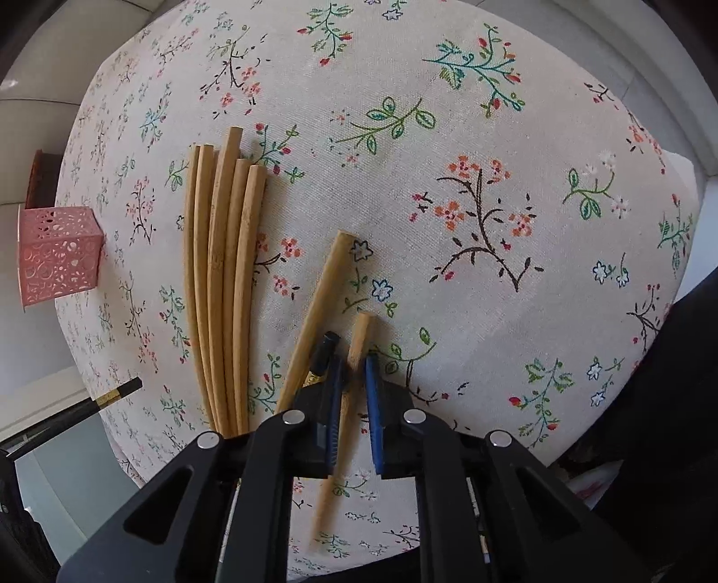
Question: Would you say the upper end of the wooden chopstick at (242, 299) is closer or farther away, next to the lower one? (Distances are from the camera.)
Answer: Closer

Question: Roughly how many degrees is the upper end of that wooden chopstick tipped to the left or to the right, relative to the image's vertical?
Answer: To the right by 3 degrees

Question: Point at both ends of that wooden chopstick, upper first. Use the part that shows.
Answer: (259, 165) and (243, 434)

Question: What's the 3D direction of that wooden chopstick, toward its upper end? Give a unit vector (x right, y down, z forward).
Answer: x=0.19, y=-0.95, z=-0.25

